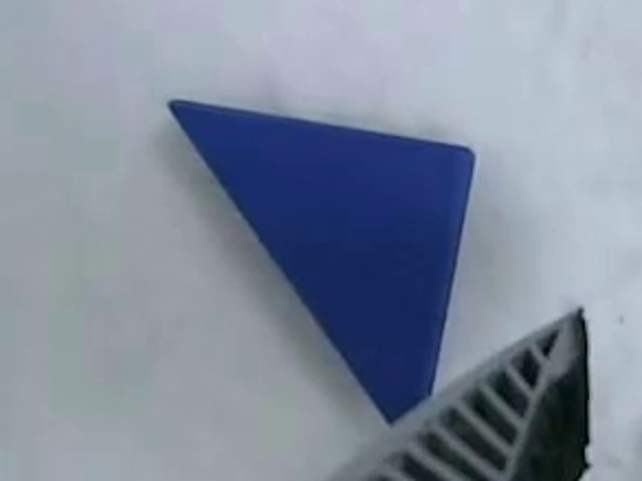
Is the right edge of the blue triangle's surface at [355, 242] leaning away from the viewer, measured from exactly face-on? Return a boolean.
False

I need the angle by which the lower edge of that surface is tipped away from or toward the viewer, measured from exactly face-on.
0 deg.

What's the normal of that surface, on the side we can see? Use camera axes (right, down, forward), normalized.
x=-0.27, y=0.00, z=-0.96

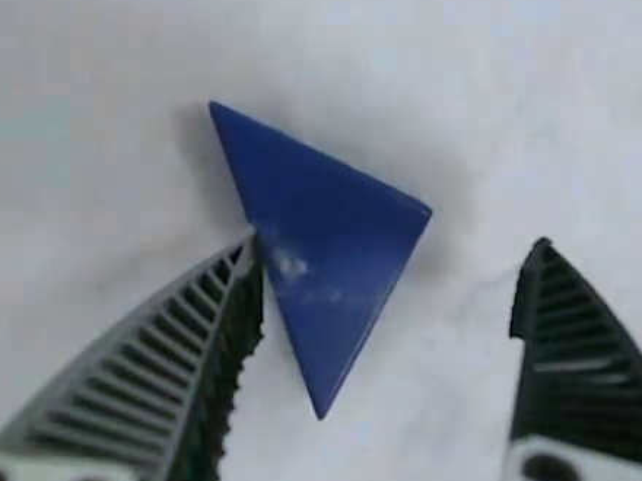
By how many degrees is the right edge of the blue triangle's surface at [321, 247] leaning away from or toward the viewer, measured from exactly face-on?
5 deg away from the viewer.

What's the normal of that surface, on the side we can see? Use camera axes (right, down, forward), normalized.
x=0.09, y=0.28, z=-0.96

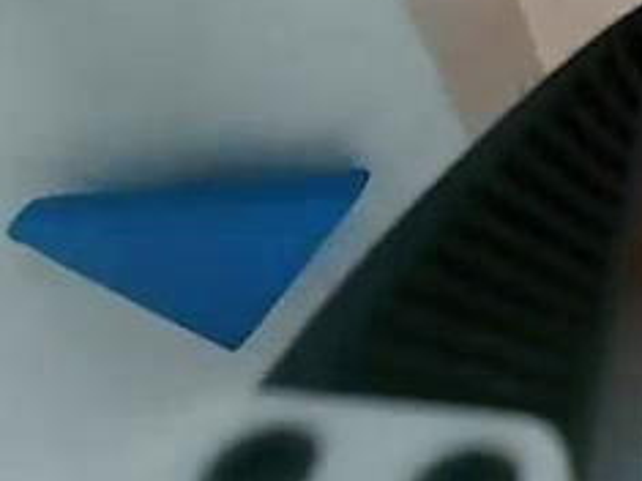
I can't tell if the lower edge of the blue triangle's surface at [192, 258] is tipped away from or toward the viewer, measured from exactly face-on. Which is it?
Away from the viewer.

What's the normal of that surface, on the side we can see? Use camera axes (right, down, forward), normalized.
x=-0.36, y=0.53, z=-0.77

